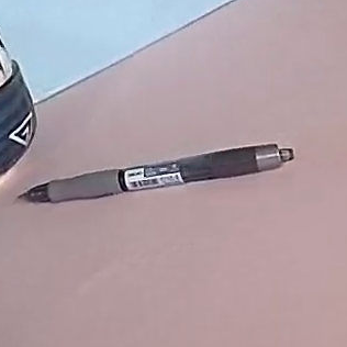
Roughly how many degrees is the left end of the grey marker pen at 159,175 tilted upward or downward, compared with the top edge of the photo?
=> 9 deg down.
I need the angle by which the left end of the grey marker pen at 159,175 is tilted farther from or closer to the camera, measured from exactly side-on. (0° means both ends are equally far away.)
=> 25 deg farther.
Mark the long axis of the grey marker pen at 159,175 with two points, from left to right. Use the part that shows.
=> 22,197 and 294,153
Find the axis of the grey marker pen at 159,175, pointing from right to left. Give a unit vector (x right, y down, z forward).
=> x=-0.91, y=0.14, z=0.39
